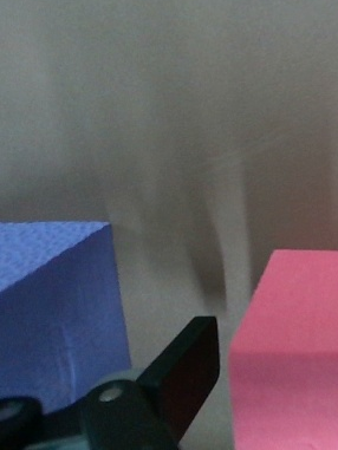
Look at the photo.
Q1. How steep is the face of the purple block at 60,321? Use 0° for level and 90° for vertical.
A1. 87°

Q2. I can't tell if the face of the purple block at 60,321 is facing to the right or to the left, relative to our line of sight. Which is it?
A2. Right

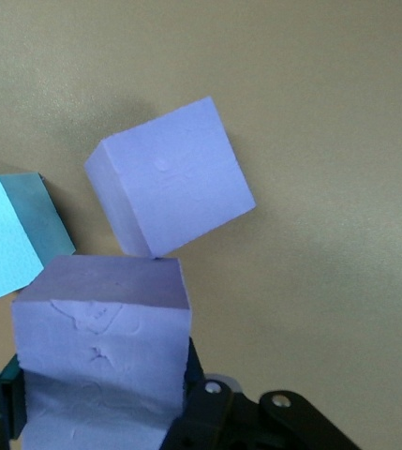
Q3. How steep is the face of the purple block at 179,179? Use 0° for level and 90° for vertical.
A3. 19°

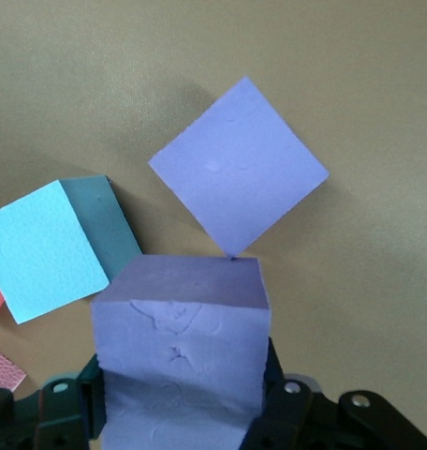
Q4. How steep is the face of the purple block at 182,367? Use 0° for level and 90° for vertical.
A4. 4°

